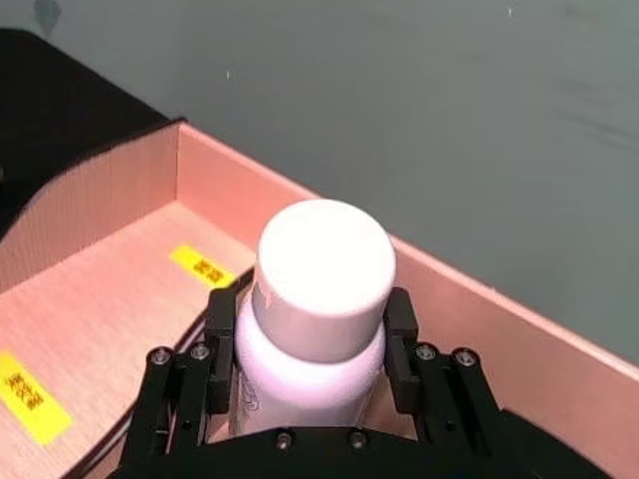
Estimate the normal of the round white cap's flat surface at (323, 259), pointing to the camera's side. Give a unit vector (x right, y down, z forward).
(0.11, -0.66, -0.74)

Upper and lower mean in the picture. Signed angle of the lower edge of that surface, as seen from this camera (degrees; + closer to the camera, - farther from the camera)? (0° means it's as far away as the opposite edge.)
40

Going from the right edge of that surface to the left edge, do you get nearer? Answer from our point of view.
Yes

